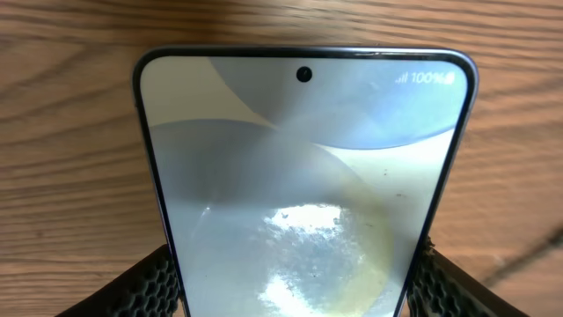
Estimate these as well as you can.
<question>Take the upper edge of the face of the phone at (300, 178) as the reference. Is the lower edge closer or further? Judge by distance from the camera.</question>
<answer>further</answer>
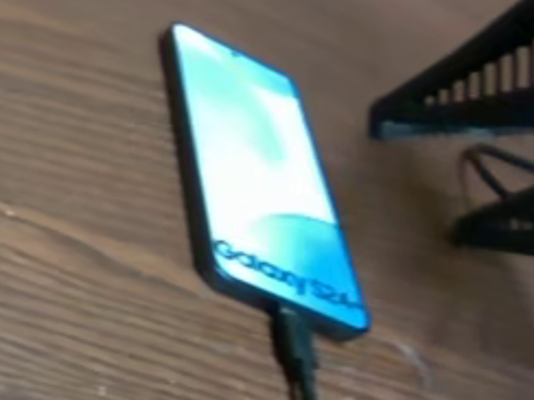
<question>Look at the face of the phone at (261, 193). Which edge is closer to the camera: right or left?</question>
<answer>the left edge</answer>
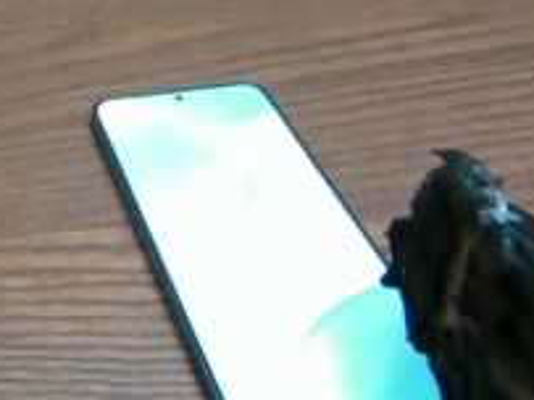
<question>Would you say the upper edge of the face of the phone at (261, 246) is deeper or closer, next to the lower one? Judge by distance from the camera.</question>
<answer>deeper</answer>
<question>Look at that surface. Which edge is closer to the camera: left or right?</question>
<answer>the left edge</answer>
